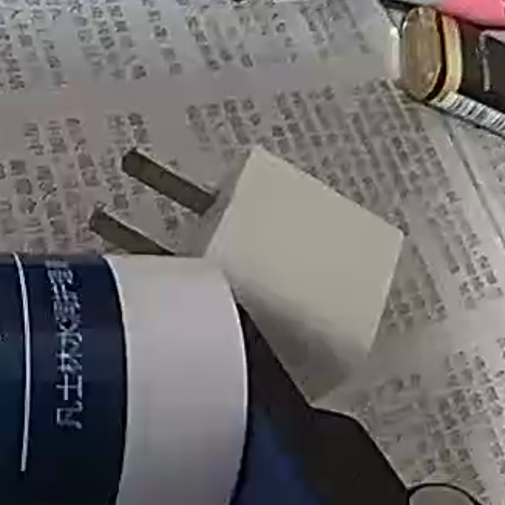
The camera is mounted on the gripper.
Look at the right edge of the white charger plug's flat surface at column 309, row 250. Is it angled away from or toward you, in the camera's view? Away.
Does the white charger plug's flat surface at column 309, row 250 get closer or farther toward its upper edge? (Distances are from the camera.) Farther.
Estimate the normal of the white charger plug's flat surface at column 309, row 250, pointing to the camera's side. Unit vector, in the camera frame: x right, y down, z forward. (0.42, -0.42, -0.81)
